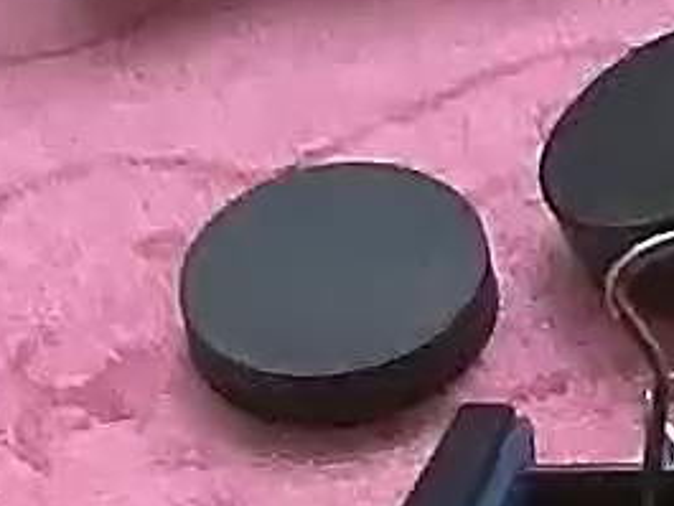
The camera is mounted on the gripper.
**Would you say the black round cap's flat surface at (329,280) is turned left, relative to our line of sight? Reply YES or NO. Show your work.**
Normal (right, down, forward): x=-0.19, y=-0.73, z=-0.65
Result: YES

